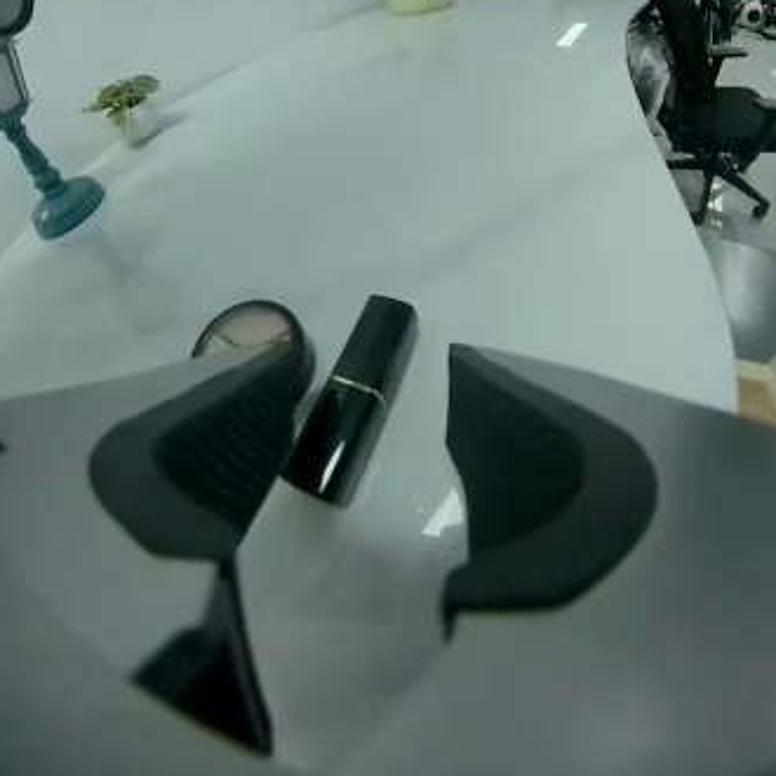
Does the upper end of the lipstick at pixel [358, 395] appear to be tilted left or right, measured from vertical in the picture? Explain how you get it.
Ends: upper [399, 301]; lower [310, 494]
Result: right
